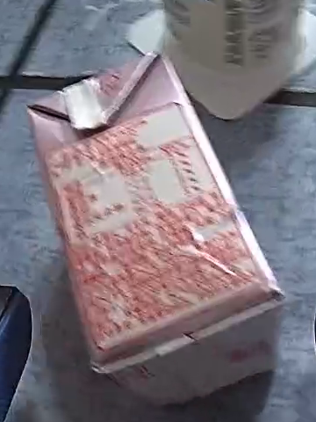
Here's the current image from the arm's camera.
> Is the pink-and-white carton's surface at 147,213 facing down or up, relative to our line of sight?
up
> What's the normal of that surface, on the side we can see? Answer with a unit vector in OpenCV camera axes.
x=-0.20, y=-0.47, z=-0.86
